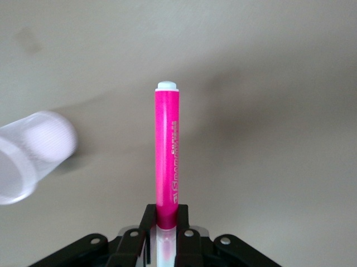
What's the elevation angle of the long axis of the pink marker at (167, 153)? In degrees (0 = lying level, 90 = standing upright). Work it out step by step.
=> Ends: upper (167, 81); lower (167, 228)
Axis, lower to upper (right, down, forward): [0.01, -0.97, -0.25]
Up: [-0.12, 0.40, -0.91]
Result: 9°
